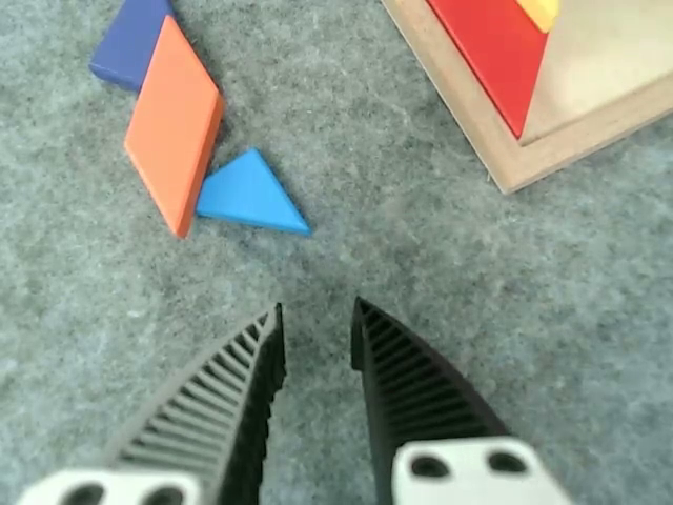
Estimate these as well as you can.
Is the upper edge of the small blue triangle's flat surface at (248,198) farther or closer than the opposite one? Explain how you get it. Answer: Normal (right, down, forward): [-0.06, -0.21, -0.98]
Result: Farther.
